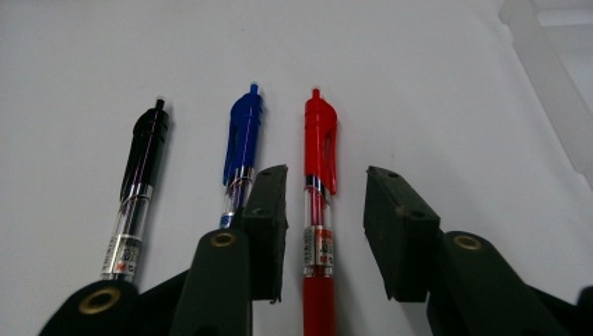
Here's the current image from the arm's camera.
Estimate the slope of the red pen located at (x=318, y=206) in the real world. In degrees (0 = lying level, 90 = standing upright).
2°.

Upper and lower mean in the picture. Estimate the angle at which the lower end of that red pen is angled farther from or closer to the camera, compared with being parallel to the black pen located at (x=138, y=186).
Closer to the camera by 2°.

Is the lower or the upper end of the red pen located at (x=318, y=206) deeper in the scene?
The upper end.

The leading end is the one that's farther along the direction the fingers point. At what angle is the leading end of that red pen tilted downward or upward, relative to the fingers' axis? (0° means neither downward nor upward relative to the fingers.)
Upward by 41°.

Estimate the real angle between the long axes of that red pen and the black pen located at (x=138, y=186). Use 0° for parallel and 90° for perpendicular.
6°.

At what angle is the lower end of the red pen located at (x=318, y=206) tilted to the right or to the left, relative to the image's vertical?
To the left by 1°.

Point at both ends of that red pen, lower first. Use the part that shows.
(x=316, y=335) and (x=320, y=88)

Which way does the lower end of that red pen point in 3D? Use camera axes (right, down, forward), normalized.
[-0.05, 0.86, -0.51]

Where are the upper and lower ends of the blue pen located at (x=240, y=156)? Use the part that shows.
(x=249, y=83) and (x=231, y=228)

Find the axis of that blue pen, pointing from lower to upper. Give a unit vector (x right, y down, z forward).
[0.02, -0.88, 0.47]

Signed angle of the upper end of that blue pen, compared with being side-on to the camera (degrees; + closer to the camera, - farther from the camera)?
-31

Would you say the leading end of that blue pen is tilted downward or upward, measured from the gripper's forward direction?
Upward.

